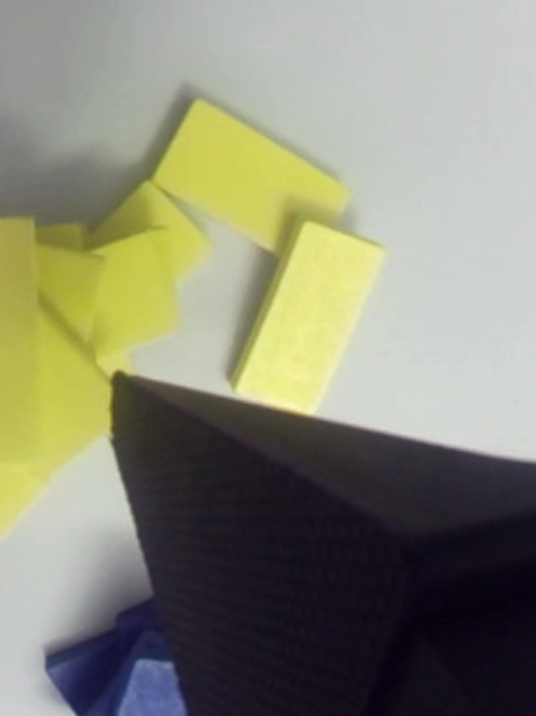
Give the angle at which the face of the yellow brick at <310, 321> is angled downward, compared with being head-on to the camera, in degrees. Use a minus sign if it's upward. 14
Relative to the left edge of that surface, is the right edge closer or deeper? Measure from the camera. Deeper.
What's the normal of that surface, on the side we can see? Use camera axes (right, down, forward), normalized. [0.25, 0.27, -0.93]
